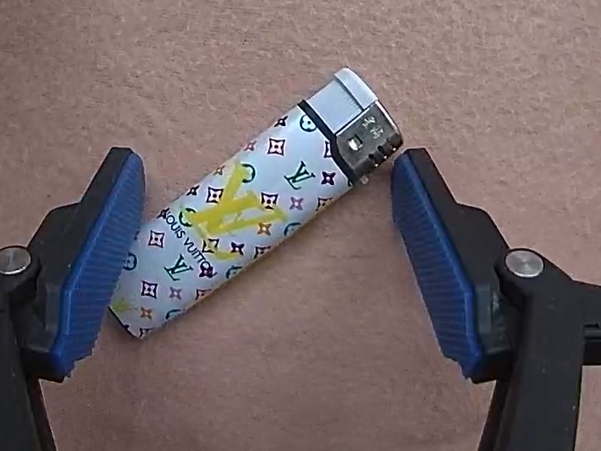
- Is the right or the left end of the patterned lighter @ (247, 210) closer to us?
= right
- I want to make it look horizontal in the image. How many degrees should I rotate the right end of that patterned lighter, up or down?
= turn it 39 degrees down
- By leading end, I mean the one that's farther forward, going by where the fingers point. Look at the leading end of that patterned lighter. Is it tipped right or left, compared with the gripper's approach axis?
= right
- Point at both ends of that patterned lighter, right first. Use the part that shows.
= (378, 96) and (110, 315)
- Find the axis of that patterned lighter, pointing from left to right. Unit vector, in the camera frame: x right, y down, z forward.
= x=0.76, y=-0.65, z=-0.07
